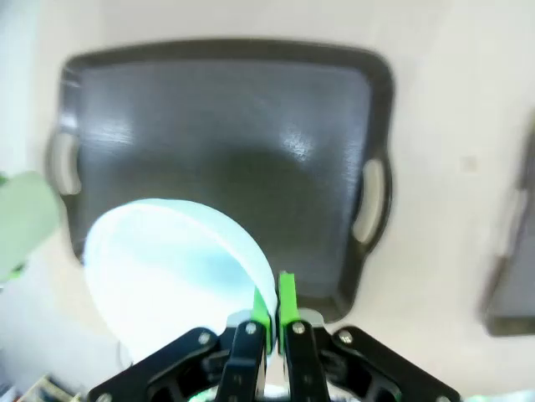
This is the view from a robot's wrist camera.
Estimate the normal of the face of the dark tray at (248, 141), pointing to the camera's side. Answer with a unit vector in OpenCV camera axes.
(-0.29, 0.27, -0.92)
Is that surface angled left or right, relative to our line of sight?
left
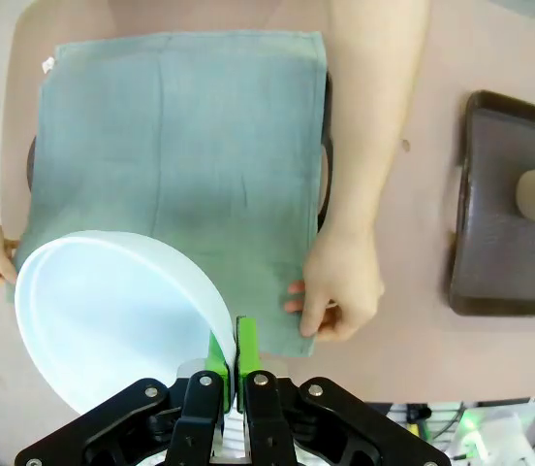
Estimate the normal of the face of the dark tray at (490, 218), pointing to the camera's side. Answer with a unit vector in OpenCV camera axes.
(-0.18, 0.17, -0.97)
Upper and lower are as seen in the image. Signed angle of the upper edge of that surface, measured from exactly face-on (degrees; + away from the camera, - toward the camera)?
-8
